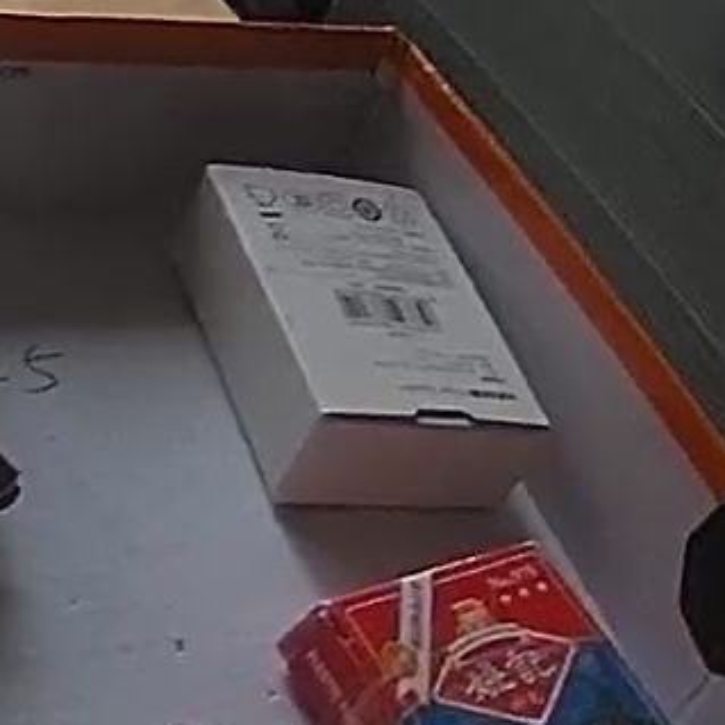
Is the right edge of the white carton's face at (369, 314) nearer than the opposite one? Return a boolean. False
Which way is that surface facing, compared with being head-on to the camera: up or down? Up
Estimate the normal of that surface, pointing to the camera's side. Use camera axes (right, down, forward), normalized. x=0.42, y=-0.69, z=-0.58
